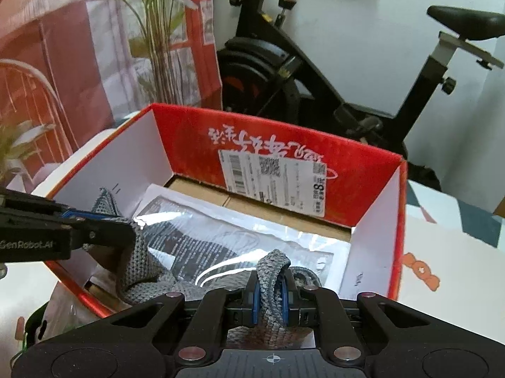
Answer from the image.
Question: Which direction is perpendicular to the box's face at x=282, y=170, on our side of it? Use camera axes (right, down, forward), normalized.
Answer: [-0.43, 0.59, -0.68]

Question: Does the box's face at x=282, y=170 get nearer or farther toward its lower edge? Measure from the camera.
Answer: farther

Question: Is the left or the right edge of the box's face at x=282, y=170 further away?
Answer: left

